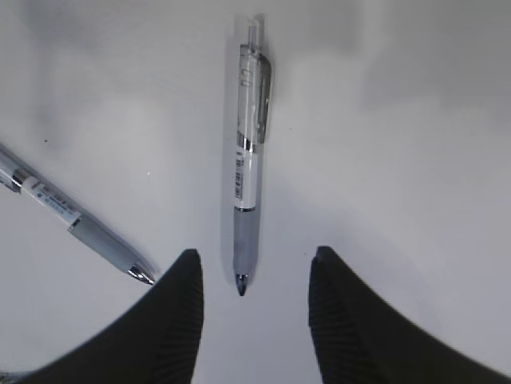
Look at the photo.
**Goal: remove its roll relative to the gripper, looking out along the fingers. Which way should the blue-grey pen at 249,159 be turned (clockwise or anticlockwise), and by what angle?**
Turn it anticlockwise by 3 degrees.

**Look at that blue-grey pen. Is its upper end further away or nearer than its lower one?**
Nearer.

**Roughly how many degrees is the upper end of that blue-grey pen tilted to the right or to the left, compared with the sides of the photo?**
To the right by 3 degrees.

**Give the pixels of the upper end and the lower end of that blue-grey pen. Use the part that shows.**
256,18 and 243,295

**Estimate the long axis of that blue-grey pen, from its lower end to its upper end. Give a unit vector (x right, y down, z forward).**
[0.05, -0.95, -0.32]

